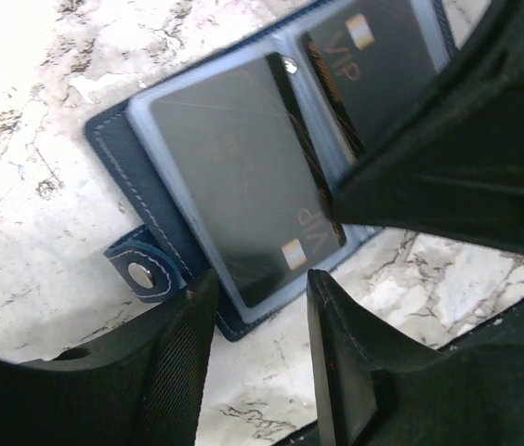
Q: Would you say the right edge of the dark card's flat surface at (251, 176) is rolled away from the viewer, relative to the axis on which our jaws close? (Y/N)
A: Y
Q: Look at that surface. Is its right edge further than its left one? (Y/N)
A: Y
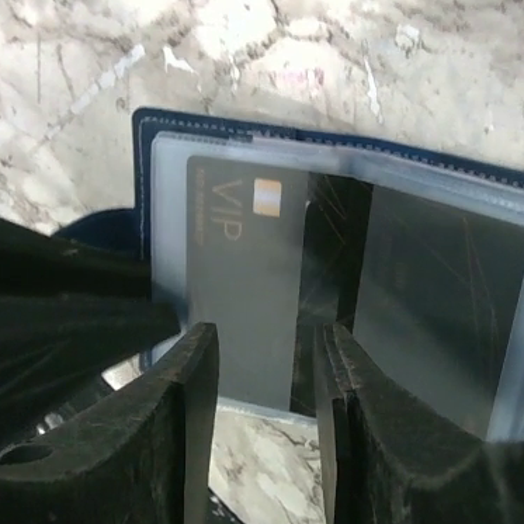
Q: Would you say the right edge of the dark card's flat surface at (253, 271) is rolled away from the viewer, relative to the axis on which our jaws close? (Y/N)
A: N
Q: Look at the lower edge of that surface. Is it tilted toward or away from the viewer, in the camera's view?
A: Away
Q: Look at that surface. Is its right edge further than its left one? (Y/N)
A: N
